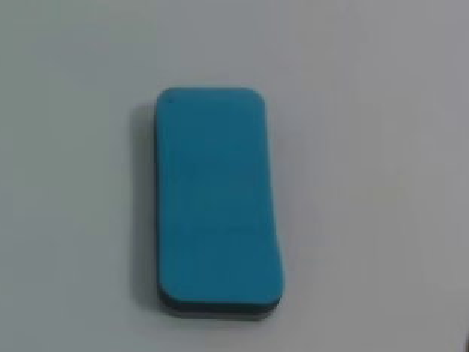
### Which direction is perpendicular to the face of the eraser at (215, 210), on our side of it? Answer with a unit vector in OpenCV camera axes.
(0.14, -0.43, -0.89)

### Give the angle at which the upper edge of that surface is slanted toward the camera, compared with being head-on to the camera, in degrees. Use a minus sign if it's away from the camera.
-23

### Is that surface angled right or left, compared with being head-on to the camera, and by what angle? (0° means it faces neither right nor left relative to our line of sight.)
right by 8 deg

